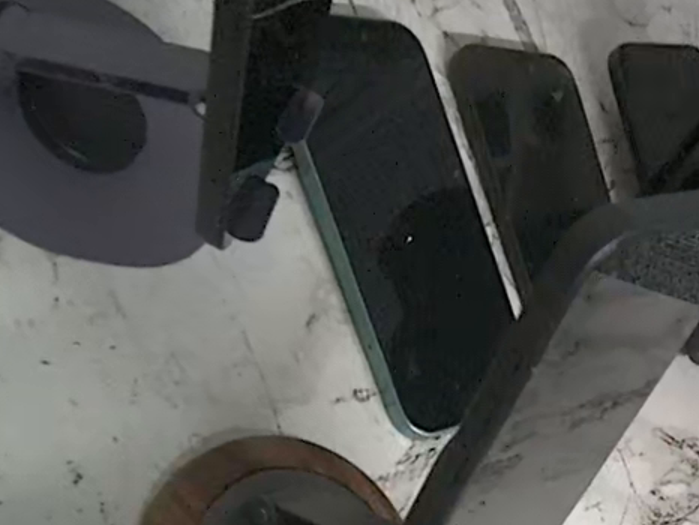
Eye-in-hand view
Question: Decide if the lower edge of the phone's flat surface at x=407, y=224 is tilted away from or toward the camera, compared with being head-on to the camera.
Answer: toward

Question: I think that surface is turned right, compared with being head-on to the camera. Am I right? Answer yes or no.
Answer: yes

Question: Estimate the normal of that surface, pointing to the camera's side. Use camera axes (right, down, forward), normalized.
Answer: [0.53, -0.36, -0.77]

